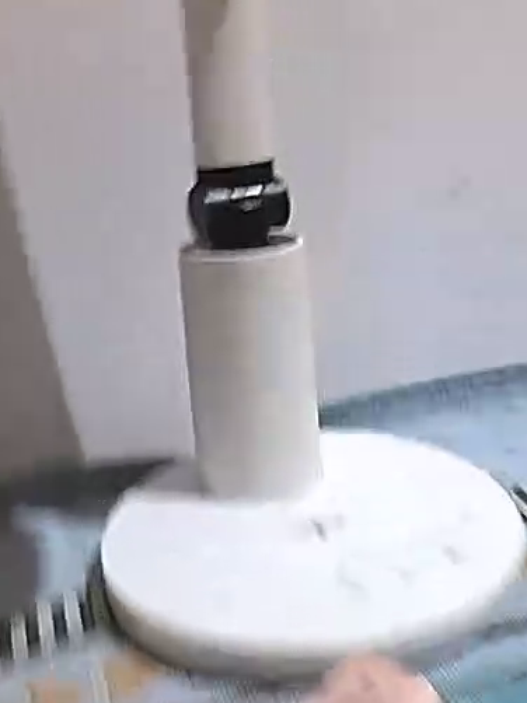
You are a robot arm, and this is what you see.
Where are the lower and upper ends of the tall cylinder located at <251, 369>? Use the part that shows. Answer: <264, 499> and <239, 240>
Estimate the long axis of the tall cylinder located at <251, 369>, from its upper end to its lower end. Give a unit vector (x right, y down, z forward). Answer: x=0.08, y=0.95, z=0.31
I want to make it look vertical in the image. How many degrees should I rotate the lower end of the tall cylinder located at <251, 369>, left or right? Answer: turn it 5 degrees left
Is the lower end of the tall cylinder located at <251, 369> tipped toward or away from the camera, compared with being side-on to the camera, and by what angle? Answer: 20 degrees away from the camera
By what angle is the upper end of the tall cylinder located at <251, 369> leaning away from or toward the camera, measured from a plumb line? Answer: 0 degrees
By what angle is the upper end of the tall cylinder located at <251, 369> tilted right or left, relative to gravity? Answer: 0 degrees
